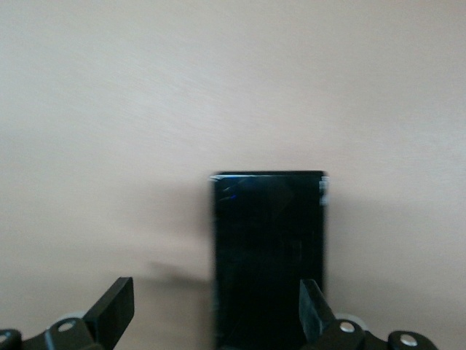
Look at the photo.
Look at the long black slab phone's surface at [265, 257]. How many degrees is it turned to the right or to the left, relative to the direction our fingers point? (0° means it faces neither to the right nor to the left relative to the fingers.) 2 deg left
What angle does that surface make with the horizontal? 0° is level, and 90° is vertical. 2 deg
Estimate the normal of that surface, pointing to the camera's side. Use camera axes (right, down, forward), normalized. [-0.05, 0.07, -1.00]
